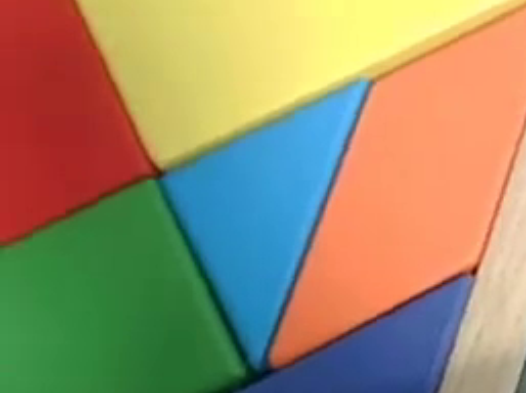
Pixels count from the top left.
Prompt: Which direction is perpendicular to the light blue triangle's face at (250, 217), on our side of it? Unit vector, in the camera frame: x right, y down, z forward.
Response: (-0.34, -0.32, -0.88)

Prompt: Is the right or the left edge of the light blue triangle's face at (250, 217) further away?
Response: Left

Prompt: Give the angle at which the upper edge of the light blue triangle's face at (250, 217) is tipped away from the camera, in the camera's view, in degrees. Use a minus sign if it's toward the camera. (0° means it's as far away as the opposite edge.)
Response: 19

